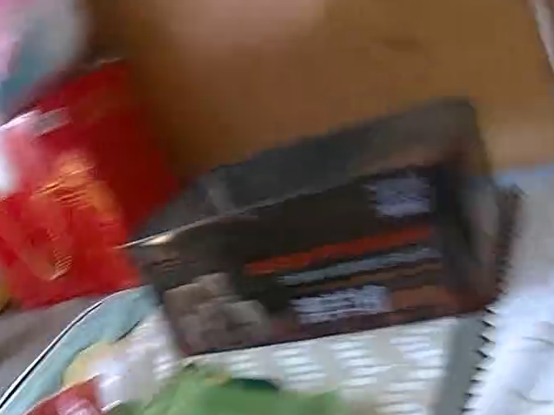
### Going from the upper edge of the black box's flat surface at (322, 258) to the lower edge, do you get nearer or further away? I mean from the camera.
further away

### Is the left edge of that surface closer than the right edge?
no

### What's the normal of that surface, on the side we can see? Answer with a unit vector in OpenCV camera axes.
[-0.36, 0.38, -0.85]

